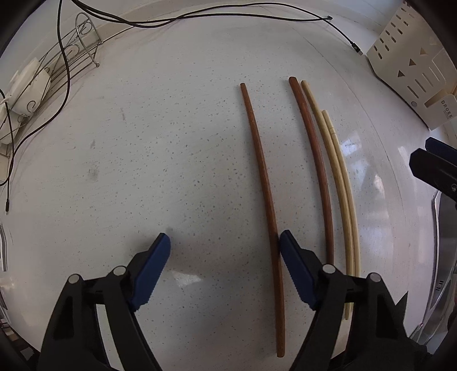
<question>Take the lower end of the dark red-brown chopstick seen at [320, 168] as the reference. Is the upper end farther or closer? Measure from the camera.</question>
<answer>farther</answer>
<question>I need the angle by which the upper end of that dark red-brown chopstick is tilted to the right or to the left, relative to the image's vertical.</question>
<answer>12° to the left</answer>
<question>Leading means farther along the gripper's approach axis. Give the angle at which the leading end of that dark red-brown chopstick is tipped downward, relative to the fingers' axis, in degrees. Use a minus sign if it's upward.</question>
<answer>-66</answer>
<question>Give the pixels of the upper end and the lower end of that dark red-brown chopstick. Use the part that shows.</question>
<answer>[291, 76] and [329, 264]</answer>
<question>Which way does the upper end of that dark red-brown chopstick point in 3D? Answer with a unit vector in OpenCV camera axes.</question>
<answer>[-0.10, -0.98, 0.18]</answer>
